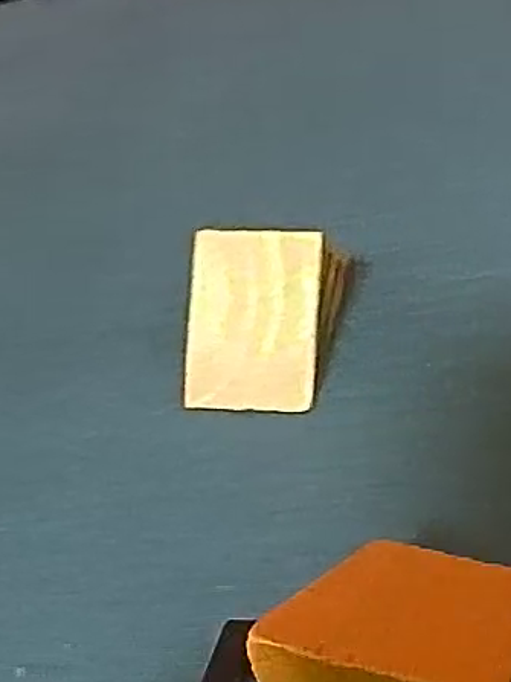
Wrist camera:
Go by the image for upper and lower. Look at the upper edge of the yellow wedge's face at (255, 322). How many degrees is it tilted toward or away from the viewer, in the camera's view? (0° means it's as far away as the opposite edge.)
Away from the viewer by 6°.

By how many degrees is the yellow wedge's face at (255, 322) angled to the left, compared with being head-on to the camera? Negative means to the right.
13

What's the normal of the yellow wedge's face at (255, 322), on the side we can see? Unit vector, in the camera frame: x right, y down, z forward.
(-0.22, -0.08, -0.97)

